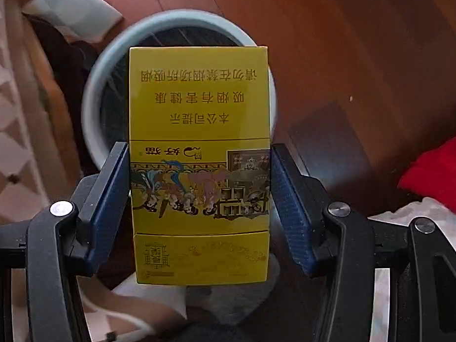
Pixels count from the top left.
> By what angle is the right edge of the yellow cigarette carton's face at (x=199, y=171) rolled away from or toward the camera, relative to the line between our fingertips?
1° away.
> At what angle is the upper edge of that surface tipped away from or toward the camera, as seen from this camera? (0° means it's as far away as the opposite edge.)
10° toward.
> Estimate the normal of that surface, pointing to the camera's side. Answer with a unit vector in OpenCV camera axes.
(0.11, 0.17, -0.98)
